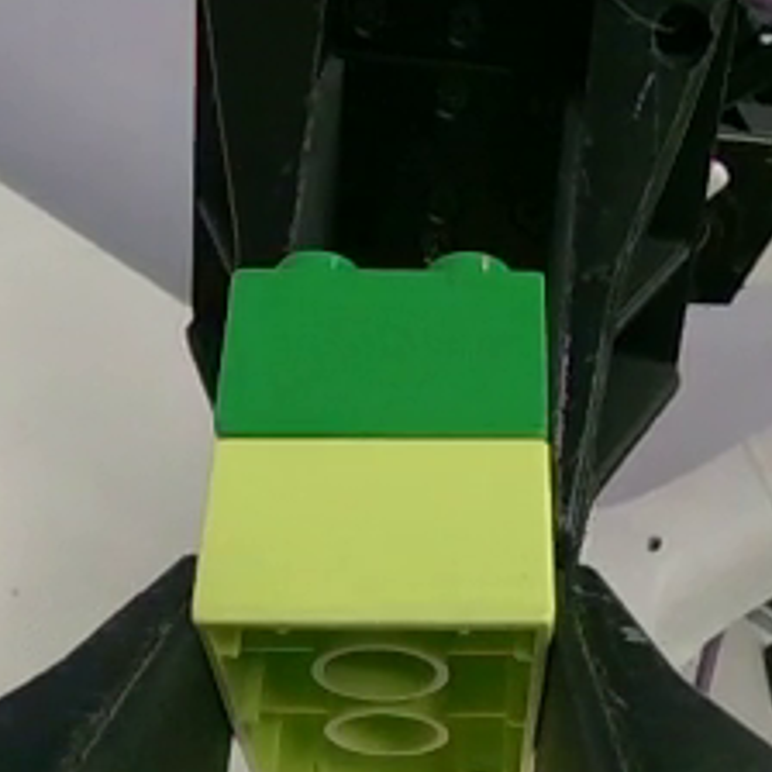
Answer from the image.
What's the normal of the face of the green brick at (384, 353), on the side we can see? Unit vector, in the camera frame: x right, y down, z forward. x=-0.09, y=-0.57, z=-0.82
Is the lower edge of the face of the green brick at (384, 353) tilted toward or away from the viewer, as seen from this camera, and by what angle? 36 degrees toward
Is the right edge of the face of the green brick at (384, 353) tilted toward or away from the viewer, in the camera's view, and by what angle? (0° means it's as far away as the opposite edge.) 6 degrees toward
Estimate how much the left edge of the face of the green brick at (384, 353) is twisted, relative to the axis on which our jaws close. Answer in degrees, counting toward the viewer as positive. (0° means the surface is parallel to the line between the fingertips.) -4
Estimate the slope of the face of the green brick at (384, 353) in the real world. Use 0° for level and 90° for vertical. 49 degrees
